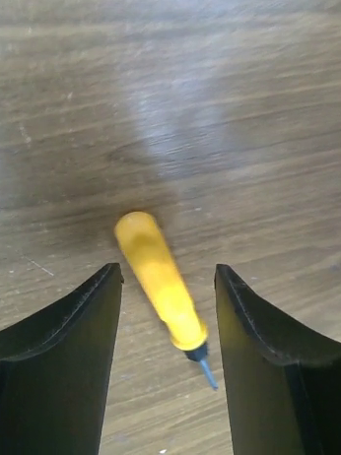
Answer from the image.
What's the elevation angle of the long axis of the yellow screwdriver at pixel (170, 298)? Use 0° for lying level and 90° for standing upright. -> 4°
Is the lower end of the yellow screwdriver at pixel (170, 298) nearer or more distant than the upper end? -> more distant
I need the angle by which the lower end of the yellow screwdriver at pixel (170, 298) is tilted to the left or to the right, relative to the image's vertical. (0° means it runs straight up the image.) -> to the right by 27°
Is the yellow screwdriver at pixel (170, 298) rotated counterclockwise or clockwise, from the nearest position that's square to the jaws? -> counterclockwise
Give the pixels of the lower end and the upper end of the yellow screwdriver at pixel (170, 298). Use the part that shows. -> (216, 389) and (128, 213)
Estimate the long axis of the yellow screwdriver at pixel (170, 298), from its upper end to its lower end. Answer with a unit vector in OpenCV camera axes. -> x=0.31, y=0.73, z=0.60
